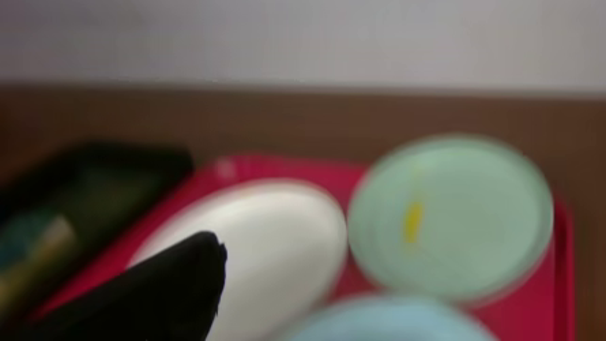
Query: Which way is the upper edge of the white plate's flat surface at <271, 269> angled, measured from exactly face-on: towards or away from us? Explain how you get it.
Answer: Normal (right, down, forward): x=-0.23, y=-0.79, z=-0.58
Result: Away
